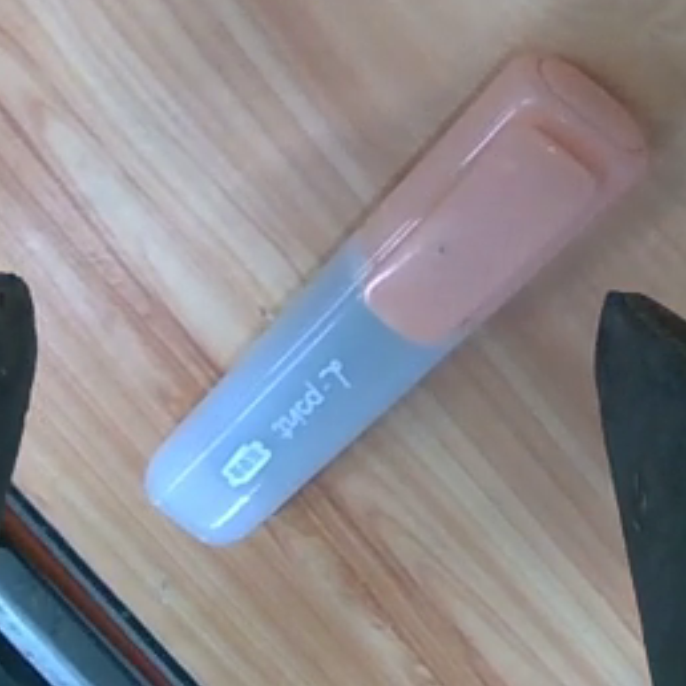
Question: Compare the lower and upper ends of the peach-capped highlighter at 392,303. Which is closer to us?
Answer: The upper end.

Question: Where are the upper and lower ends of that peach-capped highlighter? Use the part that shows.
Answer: 601,86 and 176,526

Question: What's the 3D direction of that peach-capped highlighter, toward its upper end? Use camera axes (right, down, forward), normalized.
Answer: [0.51, -0.53, -0.67]

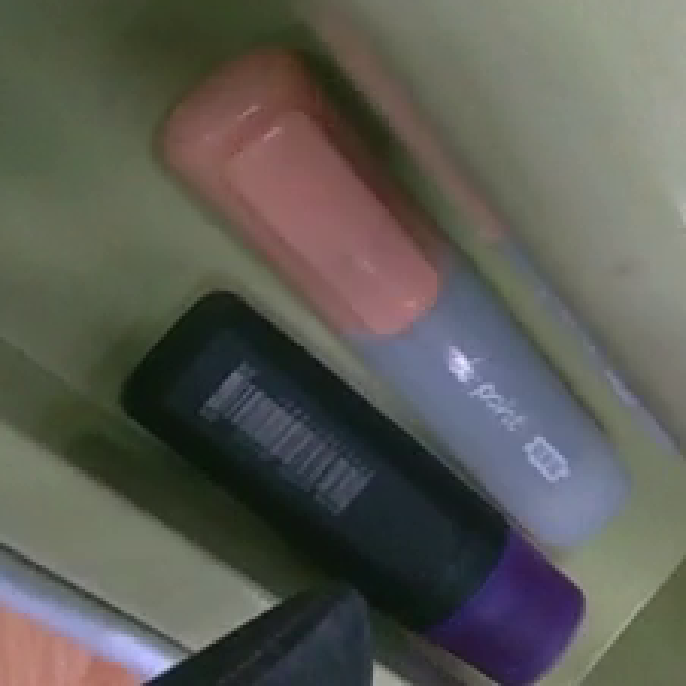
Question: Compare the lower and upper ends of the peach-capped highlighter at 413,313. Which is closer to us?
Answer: The upper end.

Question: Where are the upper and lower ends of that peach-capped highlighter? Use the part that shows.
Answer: 208,78 and 601,528

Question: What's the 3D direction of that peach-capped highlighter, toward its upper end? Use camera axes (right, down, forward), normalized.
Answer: [-0.56, -0.59, -0.59]

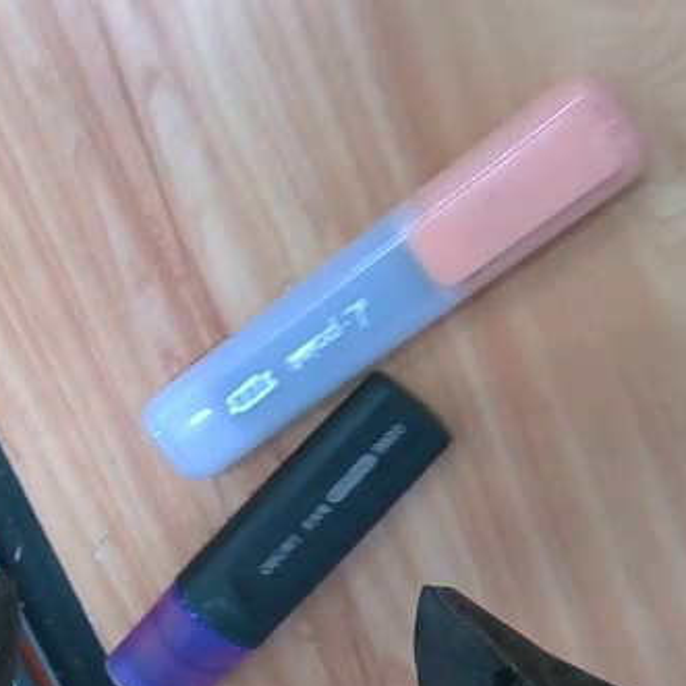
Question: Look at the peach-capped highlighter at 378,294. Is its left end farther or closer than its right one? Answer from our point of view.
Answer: Farther.

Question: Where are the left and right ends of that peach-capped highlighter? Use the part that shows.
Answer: 168,458 and 619,105

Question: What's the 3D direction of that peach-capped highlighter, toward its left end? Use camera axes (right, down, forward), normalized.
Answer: [-0.77, 0.59, 0.26]

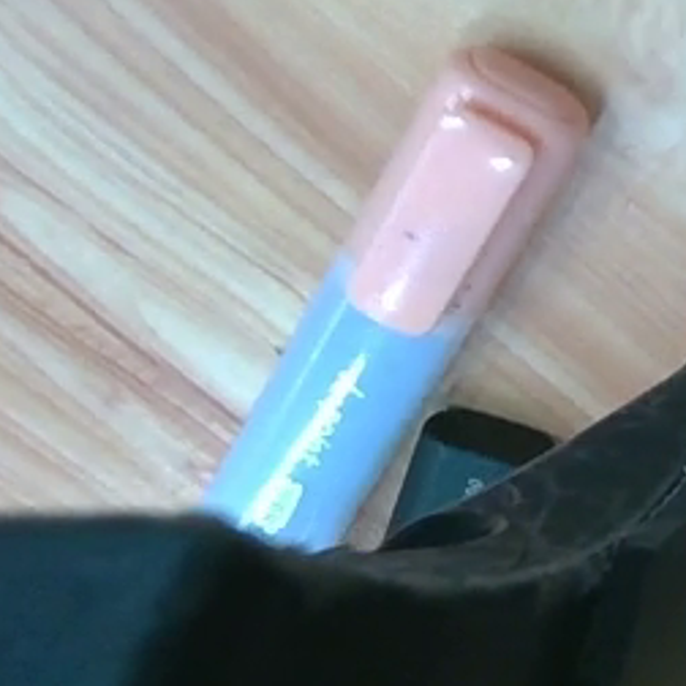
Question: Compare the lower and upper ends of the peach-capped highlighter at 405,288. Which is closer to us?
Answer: The upper end.

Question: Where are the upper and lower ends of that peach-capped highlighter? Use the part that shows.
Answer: 531,66 and 264,537

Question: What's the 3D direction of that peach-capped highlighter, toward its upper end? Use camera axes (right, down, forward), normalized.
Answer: [0.32, -0.67, -0.67]

